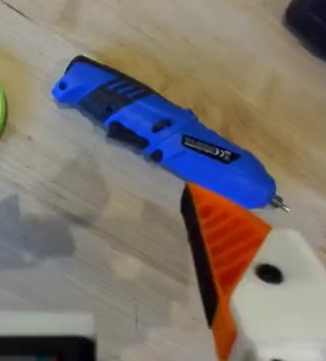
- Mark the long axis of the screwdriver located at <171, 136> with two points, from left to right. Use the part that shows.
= <64, 68> and <289, 210>
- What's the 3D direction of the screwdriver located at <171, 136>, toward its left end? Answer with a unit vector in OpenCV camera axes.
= x=-0.82, y=-0.53, z=-0.22
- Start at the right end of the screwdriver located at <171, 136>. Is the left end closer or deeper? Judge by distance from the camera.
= Closer
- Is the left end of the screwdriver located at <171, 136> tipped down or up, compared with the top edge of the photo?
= Up
